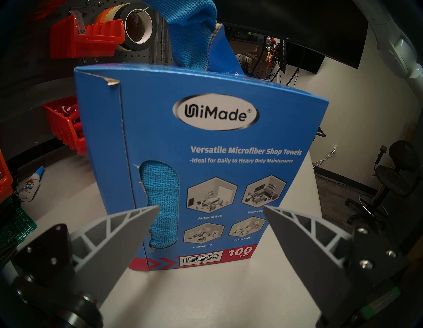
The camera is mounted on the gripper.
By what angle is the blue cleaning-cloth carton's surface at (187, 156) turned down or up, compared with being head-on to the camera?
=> 30 degrees down.
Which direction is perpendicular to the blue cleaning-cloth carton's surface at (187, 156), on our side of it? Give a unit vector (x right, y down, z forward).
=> (0.21, 0.54, -0.82)
